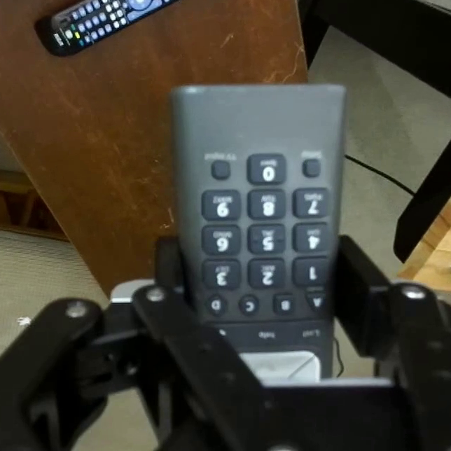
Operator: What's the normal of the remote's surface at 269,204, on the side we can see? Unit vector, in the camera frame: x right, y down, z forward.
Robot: (0.14, 0.24, -0.96)
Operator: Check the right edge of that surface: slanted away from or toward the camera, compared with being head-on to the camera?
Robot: away
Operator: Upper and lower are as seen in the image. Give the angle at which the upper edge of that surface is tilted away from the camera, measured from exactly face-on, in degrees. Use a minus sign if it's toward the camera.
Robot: -12
